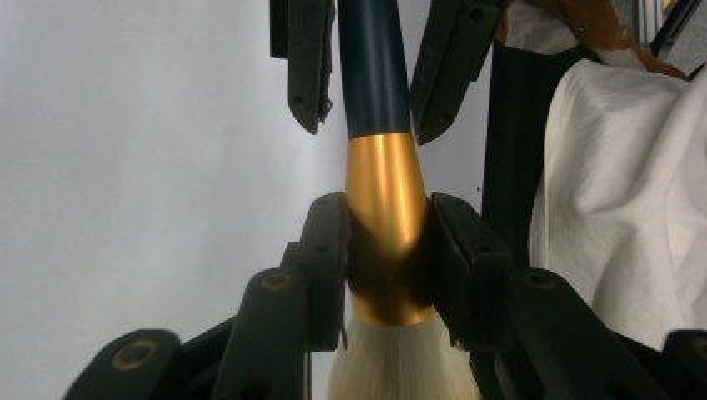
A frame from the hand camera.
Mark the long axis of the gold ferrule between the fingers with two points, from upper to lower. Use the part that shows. (x=383, y=134) and (x=393, y=324)
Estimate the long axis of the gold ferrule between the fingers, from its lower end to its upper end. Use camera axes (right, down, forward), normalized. (-0.05, -1.00, 0.04)
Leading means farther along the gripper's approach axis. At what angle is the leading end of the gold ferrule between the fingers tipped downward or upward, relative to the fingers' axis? Up by 70 deg.
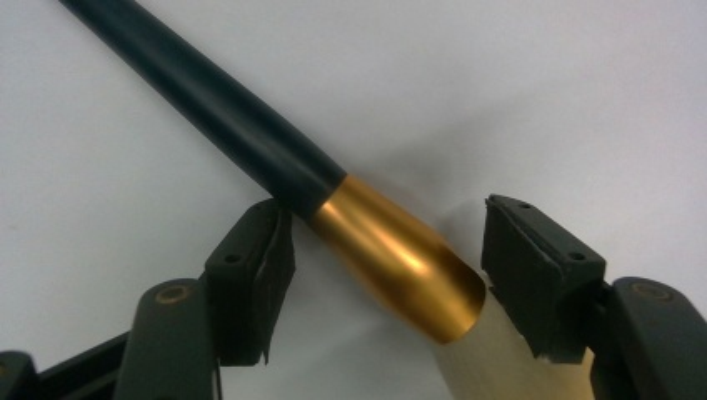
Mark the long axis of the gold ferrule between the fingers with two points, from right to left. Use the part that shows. (x=471, y=327) and (x=328, y=196)
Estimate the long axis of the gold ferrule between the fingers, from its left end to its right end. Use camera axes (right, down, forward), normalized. (0.74, 0.68, -0.03)
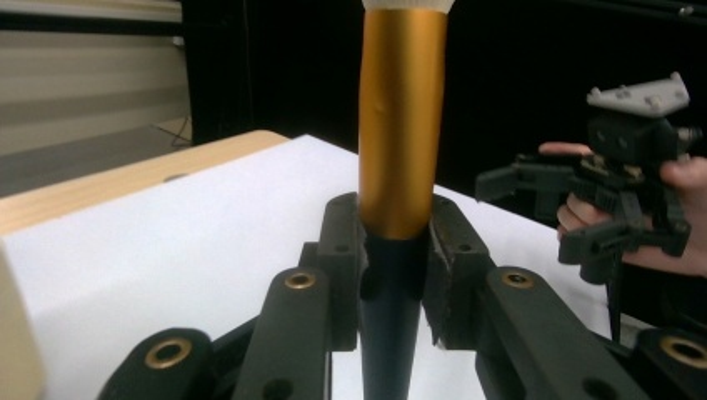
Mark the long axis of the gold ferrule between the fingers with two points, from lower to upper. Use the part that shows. (x=395, y=239) and (x=405, y=9)
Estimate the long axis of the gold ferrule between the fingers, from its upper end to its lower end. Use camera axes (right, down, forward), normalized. (0.00, 0.93, 0.36)
